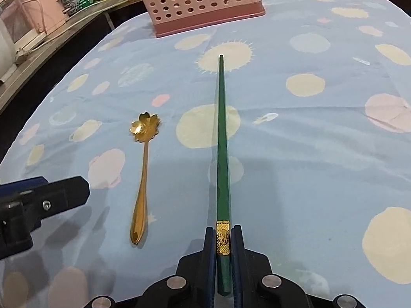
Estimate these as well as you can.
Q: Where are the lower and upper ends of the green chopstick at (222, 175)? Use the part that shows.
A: (224, 296) and (220, 55)
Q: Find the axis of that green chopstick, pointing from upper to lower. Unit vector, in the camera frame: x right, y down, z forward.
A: x=-0.03, y=0.73, z=-0.68
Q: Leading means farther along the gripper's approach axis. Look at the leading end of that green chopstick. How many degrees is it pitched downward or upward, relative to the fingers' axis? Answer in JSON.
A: {"direction": "up", "degrees": 37}
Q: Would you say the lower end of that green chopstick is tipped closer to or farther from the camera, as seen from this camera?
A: Closer.
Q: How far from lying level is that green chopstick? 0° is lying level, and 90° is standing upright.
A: 3°.
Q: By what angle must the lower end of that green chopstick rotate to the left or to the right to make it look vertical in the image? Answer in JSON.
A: {"turn": "left", "degrees": 1}
